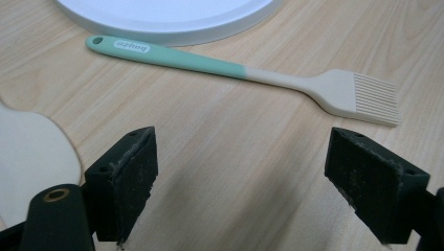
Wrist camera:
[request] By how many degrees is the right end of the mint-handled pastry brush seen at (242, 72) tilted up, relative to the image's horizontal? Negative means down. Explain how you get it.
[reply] Ends: right (406, 106); left (86, 40)
Result: -12
